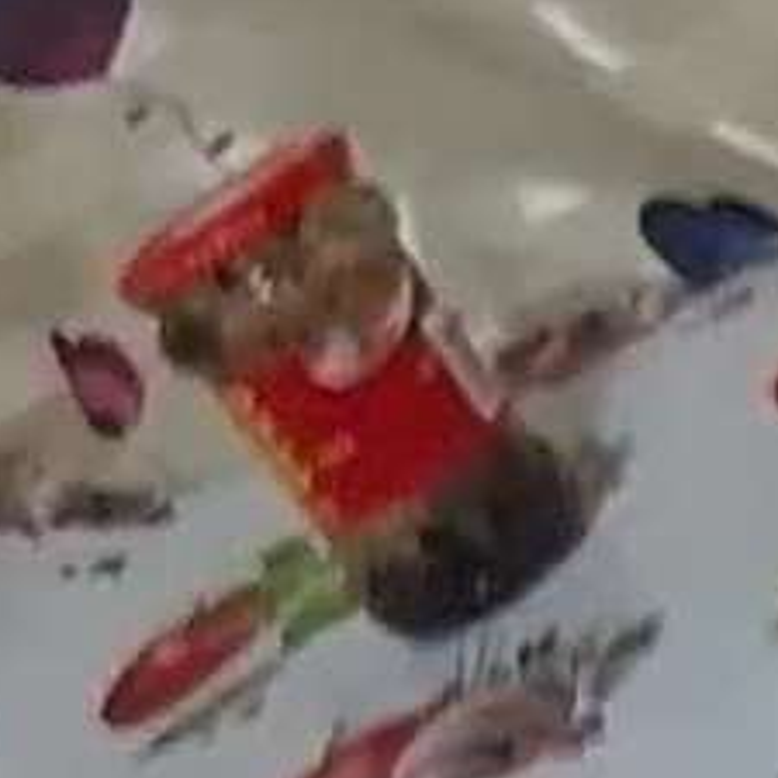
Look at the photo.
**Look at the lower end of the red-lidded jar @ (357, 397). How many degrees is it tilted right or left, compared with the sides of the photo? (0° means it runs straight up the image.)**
35° right.

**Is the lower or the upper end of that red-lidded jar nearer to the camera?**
The upper end.

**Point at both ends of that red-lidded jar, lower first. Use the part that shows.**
(504, 607) and (211, 191)

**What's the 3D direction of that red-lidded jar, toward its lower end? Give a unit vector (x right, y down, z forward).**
[0.54, 0.79, 0.28]

